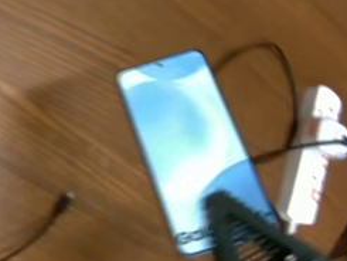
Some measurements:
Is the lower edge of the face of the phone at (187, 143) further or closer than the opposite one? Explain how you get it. Normal (right, down, forward): x=0.16, y=-0.33, z=-0.93
Result: Closer
